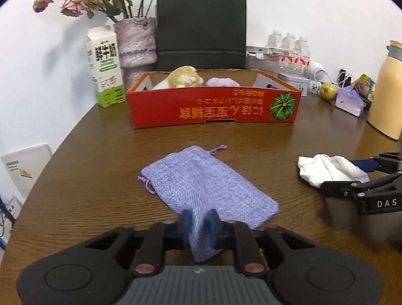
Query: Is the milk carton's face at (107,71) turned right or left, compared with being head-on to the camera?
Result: right
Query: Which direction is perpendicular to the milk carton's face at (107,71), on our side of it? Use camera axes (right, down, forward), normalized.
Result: [0.70, 0.38, -0.60]
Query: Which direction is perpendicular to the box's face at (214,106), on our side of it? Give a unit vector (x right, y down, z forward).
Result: [0.12, 0.58, -0.80]
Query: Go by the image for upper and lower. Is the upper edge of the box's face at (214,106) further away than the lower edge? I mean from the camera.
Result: no
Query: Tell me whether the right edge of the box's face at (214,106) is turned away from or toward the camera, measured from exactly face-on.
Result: away
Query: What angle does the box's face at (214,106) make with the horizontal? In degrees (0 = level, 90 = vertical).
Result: 87 degrees
